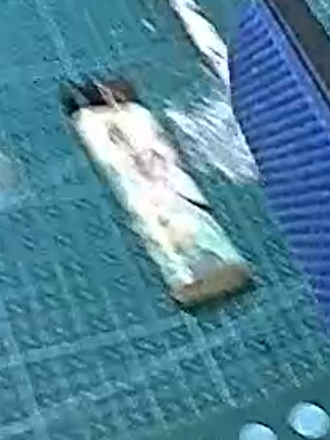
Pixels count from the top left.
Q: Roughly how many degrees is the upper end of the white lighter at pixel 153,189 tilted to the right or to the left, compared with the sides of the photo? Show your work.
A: Ends: upper 81,73; lower 225,303
Result: 32 degrees to the left
